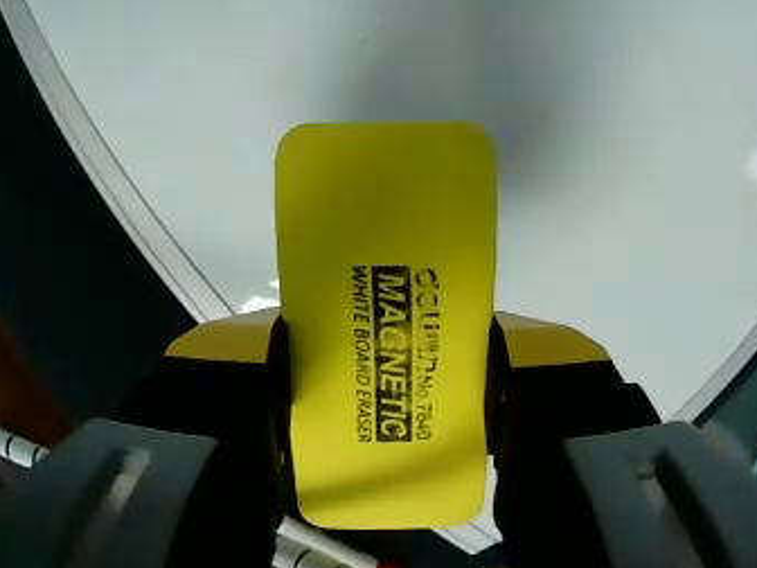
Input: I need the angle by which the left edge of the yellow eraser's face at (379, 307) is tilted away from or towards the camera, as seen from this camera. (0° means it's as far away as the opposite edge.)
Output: 0°
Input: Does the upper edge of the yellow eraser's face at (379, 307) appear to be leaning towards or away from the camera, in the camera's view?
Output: towards the camera
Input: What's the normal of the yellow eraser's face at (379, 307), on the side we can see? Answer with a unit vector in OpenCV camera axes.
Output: x=-0.01, y=0.18, z=-0.98
